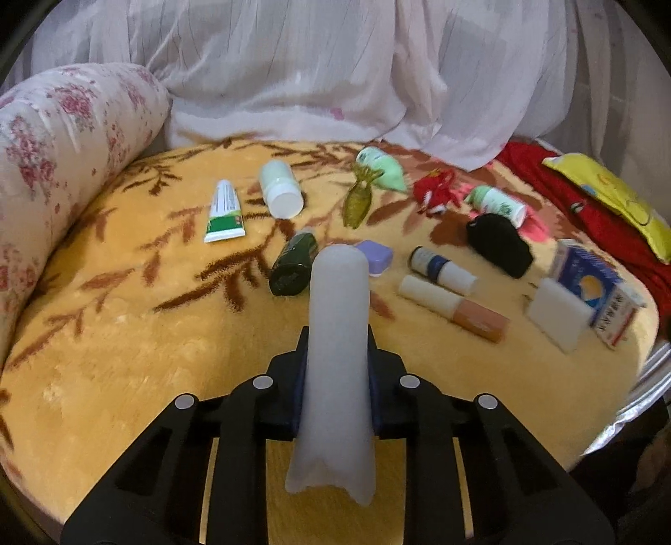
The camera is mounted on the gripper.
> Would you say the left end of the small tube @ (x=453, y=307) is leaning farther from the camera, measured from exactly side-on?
yes
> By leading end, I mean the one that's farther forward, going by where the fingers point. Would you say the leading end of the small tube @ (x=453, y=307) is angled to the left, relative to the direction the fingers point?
yes
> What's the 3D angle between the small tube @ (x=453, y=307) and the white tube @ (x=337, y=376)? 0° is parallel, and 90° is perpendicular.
49 degrees
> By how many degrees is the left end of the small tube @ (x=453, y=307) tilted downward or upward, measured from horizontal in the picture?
up by 26 degrees
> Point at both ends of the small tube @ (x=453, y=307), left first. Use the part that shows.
(x=401, y=282) and (x=505, y=333)
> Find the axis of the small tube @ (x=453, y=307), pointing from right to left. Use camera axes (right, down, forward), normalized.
(-0.70, -0.37, 0.60)
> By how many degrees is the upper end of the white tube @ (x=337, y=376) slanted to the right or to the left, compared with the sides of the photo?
right by 2 degrees
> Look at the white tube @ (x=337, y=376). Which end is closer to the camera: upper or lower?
lower
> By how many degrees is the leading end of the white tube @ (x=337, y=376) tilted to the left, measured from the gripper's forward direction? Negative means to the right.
-2
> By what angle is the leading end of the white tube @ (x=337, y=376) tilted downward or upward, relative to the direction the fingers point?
up by 34 degrees
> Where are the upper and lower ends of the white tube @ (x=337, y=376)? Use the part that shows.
(x=341, y=244) and (x=333, y=504)
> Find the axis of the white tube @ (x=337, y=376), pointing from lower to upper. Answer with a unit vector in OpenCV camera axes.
(0.03, -0.76, 0.64)
